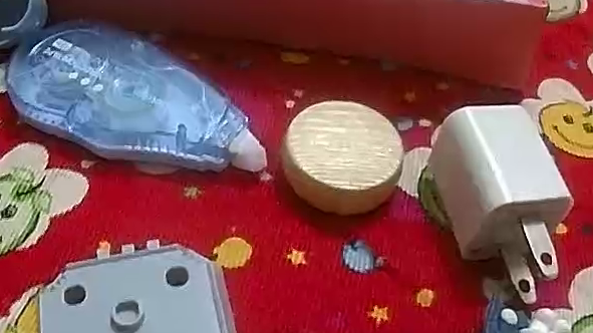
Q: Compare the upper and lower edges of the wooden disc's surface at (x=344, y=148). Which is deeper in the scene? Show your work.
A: Normal (right, down, forward): (0.06, -0.64, -0.77)
Result: the upper edge
